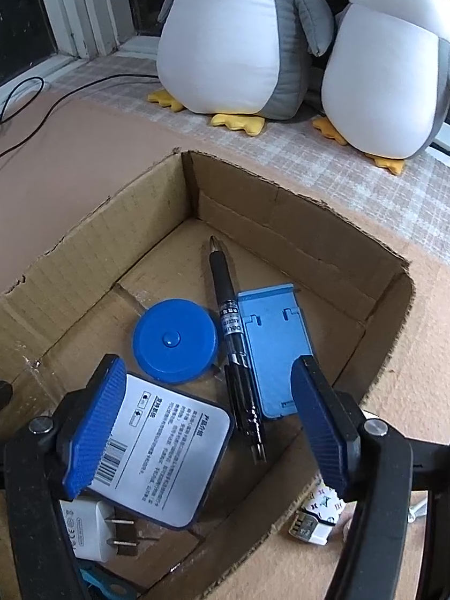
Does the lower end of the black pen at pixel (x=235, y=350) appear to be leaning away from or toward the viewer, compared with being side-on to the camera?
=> Toward.
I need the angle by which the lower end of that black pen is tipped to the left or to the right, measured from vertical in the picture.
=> Right by 11 degrees.
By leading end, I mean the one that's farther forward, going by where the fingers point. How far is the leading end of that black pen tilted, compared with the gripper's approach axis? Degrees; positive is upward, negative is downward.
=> 44
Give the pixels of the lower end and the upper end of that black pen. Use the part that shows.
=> (x=256, y=463) and (x=213, y=236)
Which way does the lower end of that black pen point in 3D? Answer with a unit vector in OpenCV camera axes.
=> [0.17, 0.88, -0.45]
